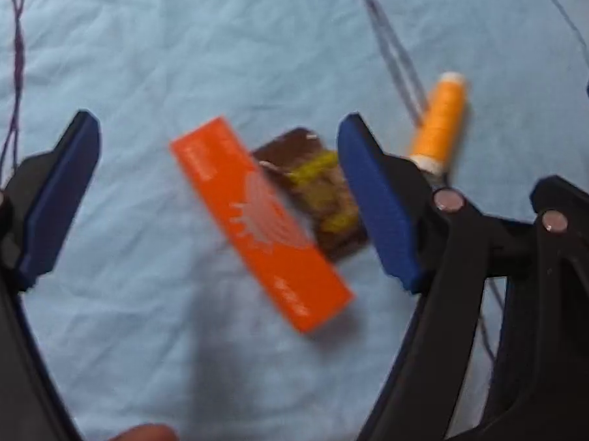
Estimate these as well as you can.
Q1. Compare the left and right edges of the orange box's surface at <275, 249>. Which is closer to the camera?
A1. Left.

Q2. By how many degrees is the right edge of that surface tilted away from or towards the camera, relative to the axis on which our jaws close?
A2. 0 degrees.

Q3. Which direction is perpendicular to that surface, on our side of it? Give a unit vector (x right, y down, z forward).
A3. (0.19, -0.13, -0.97)

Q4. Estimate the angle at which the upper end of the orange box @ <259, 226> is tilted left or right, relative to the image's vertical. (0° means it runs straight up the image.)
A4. Left by 35 degrees.

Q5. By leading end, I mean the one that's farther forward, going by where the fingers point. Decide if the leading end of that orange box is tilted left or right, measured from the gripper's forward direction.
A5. Left.

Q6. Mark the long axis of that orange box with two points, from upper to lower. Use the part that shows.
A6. <194, 129> and <327, 320>

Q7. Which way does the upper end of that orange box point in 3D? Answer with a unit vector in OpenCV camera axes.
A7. (-0.57, -0.82, -0.01)

